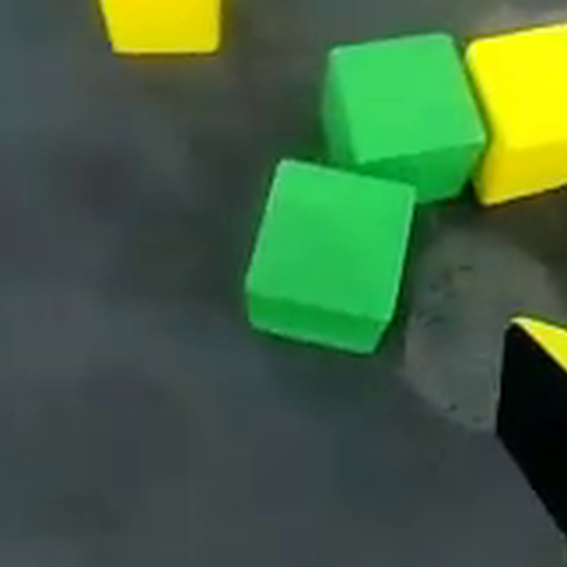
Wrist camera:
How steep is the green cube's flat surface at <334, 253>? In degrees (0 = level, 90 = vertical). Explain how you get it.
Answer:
Normal (right, down, forward): [0.01, -0.29, -0.96]
Up: [0.00, -0.31, -0.95]
Result: 1 degree
